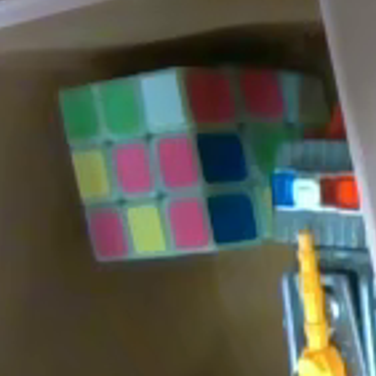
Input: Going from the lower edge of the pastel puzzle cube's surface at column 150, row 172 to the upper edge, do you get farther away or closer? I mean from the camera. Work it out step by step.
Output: Normal (right, down, forward): [-0.79, 0.14, -0.60]
Result: Closer
